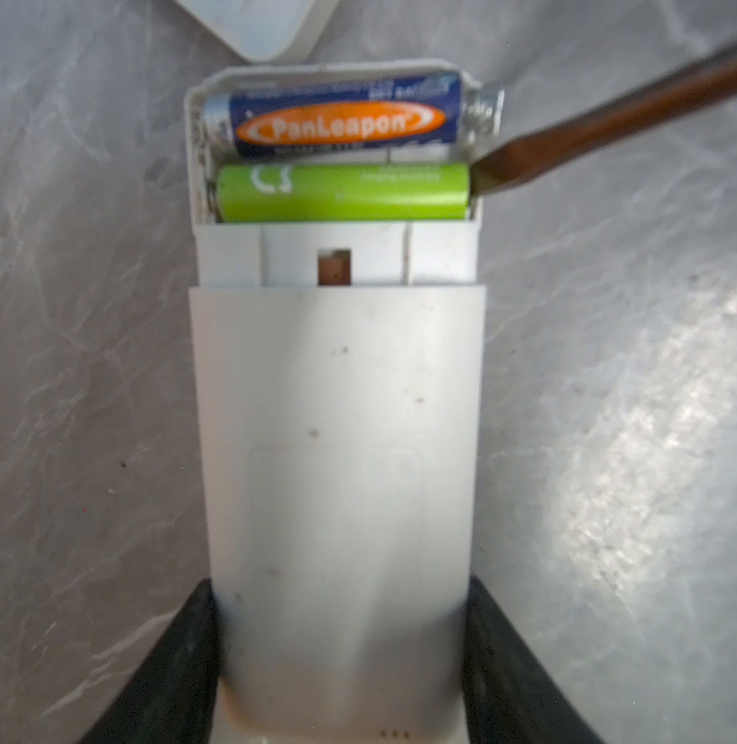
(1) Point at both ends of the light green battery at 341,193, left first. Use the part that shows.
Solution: 214,198 and 469,188
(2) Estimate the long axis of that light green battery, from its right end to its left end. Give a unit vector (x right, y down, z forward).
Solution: [-1.00, 0.01, -0.01]
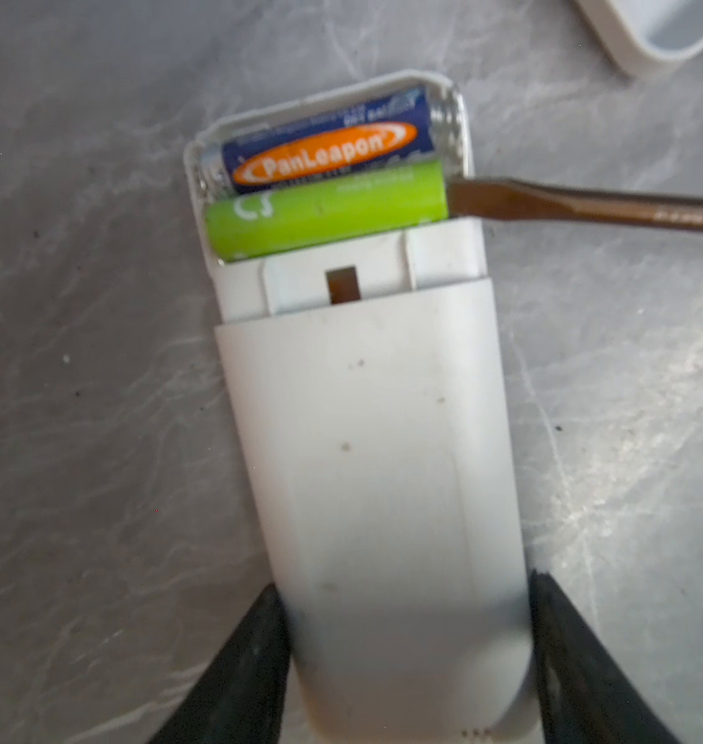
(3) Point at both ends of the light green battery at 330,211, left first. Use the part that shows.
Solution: 208,237 and 445,187
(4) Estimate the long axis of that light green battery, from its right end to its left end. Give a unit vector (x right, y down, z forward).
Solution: [-0.96, 0.15, 0.25]
